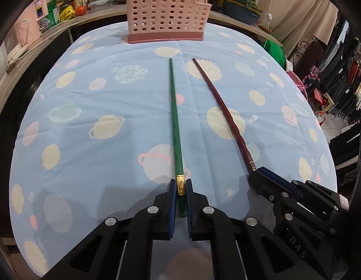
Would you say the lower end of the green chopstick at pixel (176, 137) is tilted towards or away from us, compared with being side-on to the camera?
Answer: Towards us
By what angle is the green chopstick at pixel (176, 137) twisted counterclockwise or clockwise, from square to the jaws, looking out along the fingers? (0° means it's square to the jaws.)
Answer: 7° counterclockwise
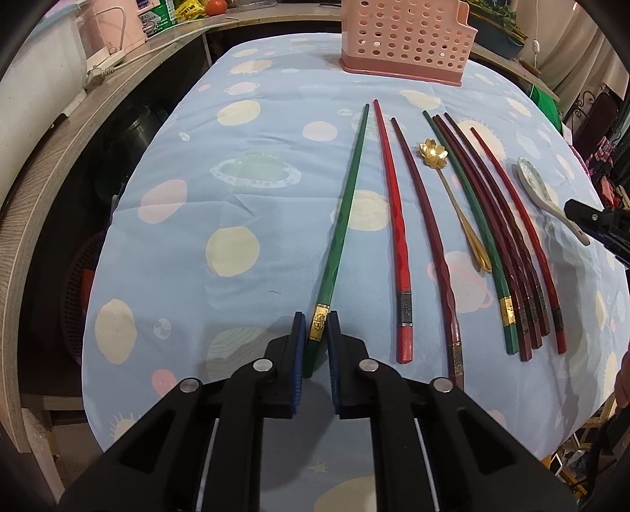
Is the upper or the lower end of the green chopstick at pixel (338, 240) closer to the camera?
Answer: The lower end
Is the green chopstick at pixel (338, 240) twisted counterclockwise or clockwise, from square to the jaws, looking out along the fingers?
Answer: Clockwise
